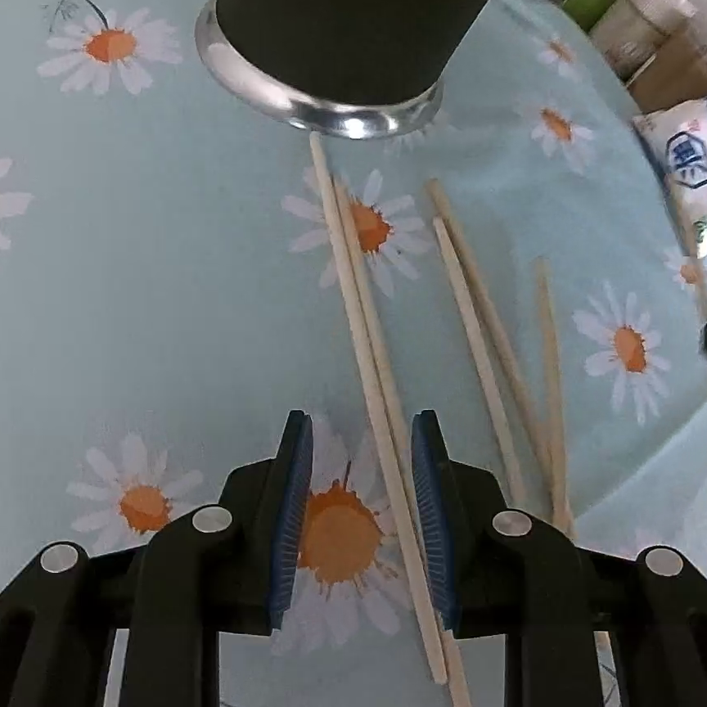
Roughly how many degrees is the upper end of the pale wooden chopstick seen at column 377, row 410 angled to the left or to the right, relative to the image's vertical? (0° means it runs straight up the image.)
Left by 13°
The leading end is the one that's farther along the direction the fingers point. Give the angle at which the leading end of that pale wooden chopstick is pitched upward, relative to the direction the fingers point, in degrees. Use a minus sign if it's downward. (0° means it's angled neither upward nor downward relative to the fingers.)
52
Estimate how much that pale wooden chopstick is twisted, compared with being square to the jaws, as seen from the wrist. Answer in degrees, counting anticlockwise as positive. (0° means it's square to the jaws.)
16
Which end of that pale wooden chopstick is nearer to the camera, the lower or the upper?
Lower
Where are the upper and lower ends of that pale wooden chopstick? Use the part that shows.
column 314, row 132 and column 442, row 684
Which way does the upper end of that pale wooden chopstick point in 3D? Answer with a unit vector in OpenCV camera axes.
(-0.21, -0.94, 0.28)
